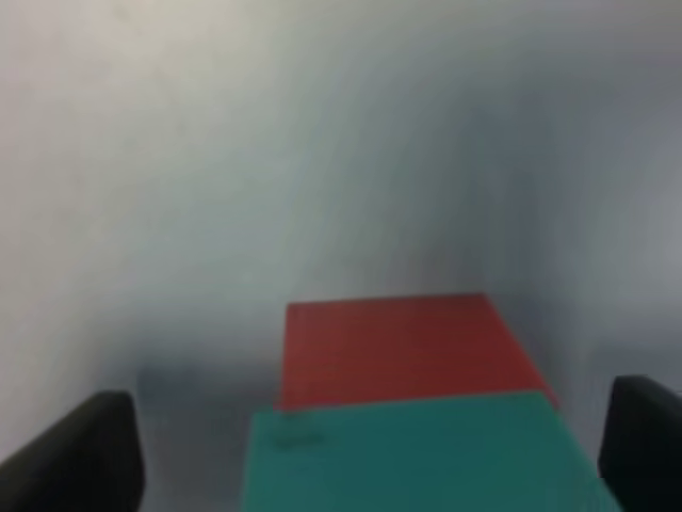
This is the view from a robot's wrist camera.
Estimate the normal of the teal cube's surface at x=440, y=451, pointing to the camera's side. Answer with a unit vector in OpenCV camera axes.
x=0.01, y=-0.93, z=-0.36
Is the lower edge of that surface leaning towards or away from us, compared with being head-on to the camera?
towards us
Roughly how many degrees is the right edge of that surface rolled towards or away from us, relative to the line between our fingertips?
towards us by 1 degree
